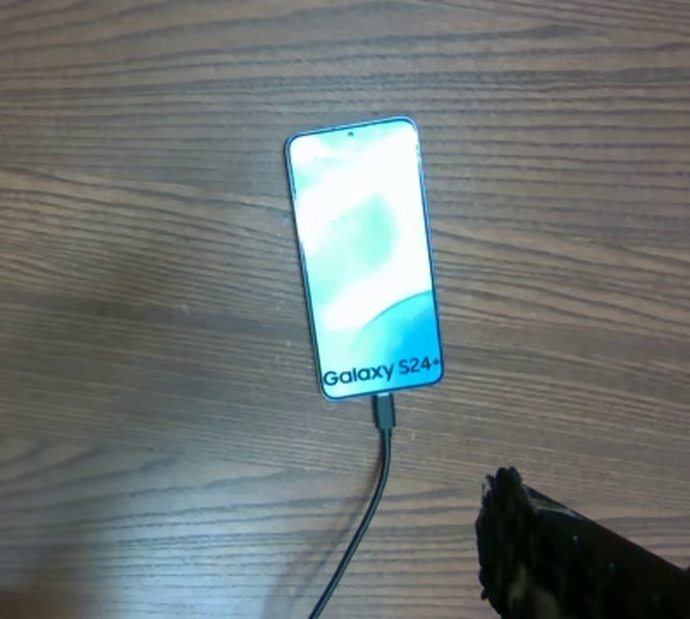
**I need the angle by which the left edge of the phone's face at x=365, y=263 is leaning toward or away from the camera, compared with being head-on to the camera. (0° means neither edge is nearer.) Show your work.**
Normal (right, down, forward): x=0.19, y=0.12, z=-0.97
Result: 13 deg toward the camera.

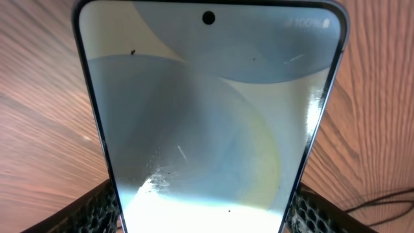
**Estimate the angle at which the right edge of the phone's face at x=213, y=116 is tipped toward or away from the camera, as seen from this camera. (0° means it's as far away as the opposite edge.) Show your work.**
Normal (right, down, forward): x=-0.05, y=0.43, z=-0.90
Result: 1 deg toward the camera.

